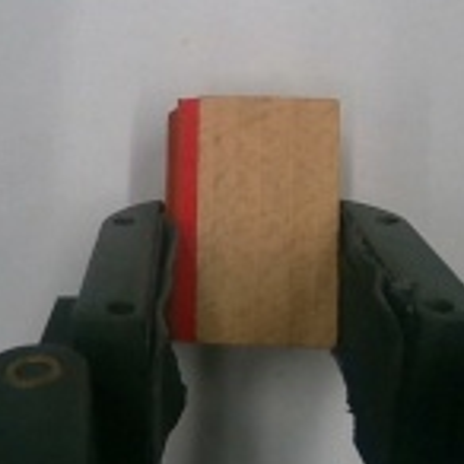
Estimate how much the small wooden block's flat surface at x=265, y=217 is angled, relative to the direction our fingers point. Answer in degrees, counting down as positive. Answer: -12
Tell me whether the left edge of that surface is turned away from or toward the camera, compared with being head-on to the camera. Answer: toward
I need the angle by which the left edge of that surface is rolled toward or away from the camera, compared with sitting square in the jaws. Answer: 4 degrees toward
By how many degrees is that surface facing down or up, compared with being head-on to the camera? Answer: 7 degrees down
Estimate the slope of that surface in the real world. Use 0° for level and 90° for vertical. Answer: 12 degrees
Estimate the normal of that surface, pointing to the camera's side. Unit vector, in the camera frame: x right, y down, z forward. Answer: x=0.13, y=0.13, z=-0.98
